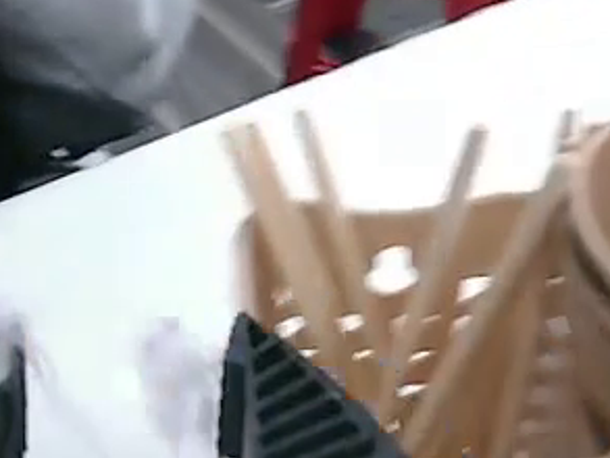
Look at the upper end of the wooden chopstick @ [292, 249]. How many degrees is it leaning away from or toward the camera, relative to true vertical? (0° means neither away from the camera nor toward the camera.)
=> 22° away.
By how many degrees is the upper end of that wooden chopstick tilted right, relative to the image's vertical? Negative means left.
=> -23
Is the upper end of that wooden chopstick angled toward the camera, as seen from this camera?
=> Yes.
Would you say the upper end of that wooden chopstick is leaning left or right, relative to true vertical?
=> Left.
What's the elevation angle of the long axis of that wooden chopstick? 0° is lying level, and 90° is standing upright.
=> 62°.
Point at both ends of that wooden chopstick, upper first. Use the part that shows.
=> [239, 124] and [348, 381]
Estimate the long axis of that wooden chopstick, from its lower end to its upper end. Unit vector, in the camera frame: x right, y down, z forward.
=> x=-0.34, y=-0.86, z=-0.37
